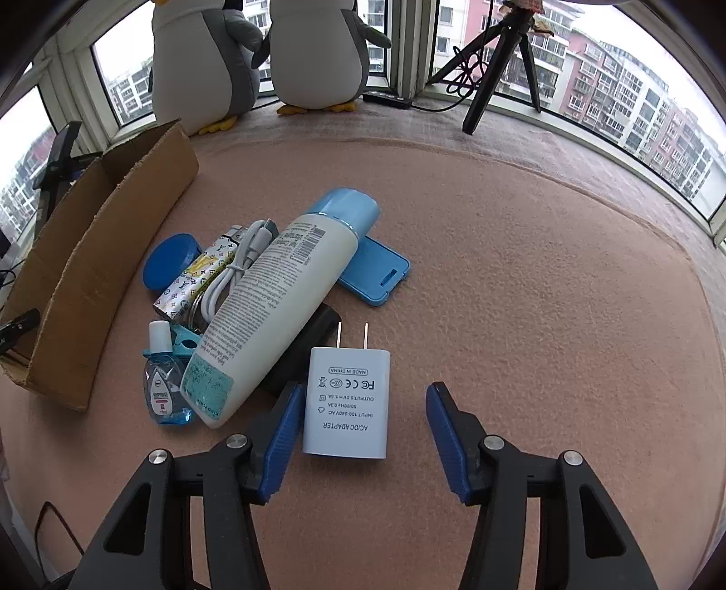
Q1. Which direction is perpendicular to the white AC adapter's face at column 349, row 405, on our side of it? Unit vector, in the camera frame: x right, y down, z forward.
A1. (0.00, -0.49, -0.87)

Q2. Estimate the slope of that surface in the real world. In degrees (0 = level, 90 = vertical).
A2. 2°

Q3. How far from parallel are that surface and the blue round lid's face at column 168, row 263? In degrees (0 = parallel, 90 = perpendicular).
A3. 2°

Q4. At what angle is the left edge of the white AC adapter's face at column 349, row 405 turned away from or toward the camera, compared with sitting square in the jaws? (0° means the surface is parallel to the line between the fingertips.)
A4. 0°

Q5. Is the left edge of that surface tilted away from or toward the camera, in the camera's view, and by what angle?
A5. 2° away

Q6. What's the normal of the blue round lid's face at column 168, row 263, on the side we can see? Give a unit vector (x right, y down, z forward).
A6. (-0.01, -0.51, -0.86)

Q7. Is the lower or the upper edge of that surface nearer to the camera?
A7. lower

